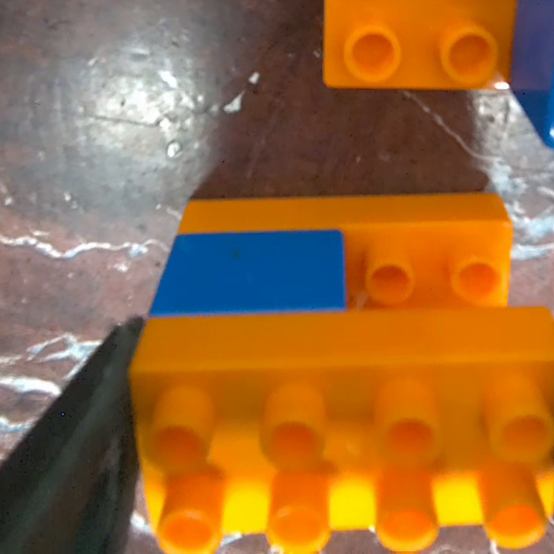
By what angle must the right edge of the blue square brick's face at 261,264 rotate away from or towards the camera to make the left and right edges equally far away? turn it 6° away from the camera
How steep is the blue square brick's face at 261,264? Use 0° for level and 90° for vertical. 86°
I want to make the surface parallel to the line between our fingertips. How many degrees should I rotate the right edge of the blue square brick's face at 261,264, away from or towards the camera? turn it 1° away from the camera
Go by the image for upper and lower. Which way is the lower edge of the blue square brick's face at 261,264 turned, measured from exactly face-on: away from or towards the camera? towards
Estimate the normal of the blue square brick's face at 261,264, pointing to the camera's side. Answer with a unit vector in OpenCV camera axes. x=-0.06, y=-0.72, z=-0.69
